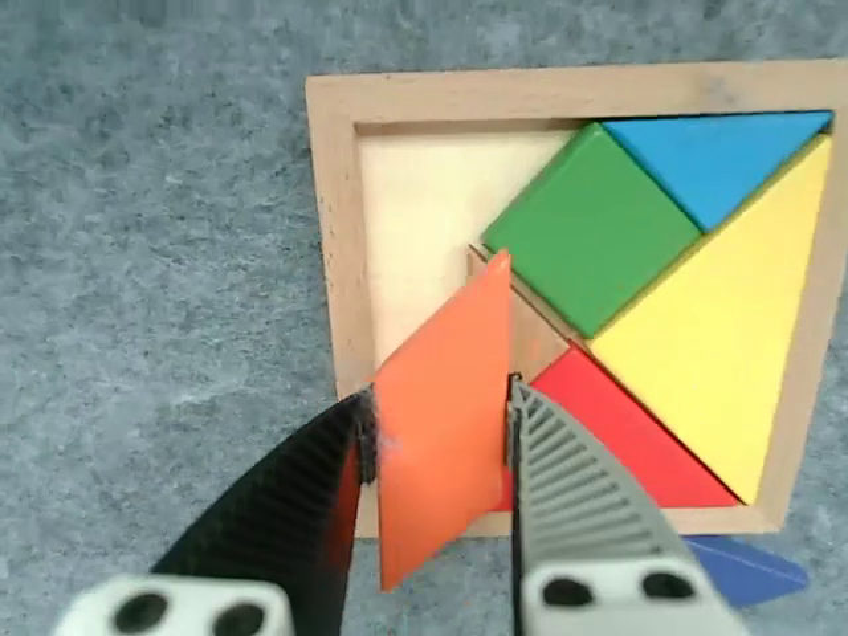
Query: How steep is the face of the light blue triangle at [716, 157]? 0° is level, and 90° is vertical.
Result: 2 deg
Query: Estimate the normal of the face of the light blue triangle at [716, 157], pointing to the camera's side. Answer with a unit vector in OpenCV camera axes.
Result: [0.01, 0.33, -0.94]
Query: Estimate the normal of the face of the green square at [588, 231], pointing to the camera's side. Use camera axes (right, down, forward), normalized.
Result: [0.00, 0.34, -0.94]
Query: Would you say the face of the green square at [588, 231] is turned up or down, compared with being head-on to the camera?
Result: down
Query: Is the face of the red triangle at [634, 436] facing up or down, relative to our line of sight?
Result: down
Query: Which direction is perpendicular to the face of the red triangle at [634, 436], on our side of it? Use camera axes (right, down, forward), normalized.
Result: [-0.02, 0.38, -0.92]
